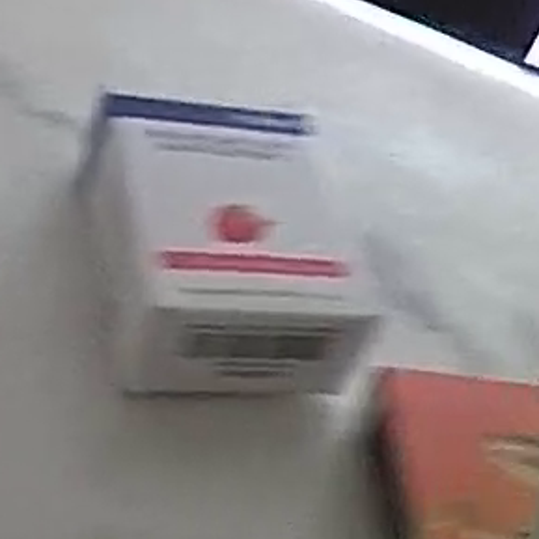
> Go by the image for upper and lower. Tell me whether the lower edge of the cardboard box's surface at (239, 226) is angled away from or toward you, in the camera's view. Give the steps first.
Normal (right, down, forward): [0.29, -0.72, -0.64]
Result: toward me
